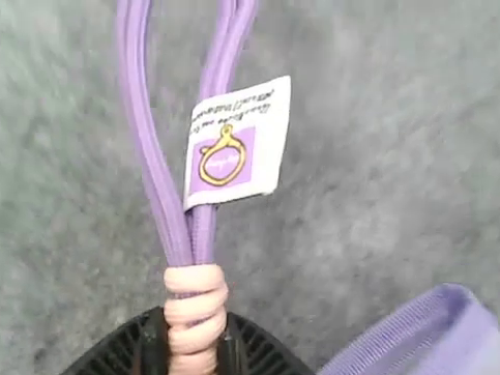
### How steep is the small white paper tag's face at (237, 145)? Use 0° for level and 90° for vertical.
33°.

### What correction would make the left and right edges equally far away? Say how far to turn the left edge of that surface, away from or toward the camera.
Turn it 27° toward the camera.

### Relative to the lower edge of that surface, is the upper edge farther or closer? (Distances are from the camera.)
Farther.

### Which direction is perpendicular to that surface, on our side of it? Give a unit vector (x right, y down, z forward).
[-0.41, -0.23, -0.88]

